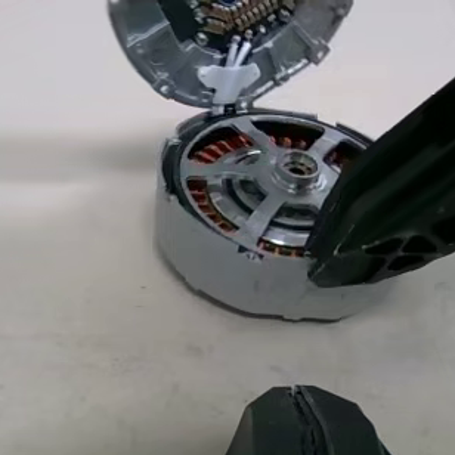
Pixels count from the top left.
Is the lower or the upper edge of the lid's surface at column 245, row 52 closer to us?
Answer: Upper.
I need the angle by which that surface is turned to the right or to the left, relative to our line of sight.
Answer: 11 degrees right.
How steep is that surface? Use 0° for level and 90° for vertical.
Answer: 80 degrees.
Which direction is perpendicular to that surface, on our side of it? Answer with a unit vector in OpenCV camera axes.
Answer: [0.15, 0.67, -0.73]
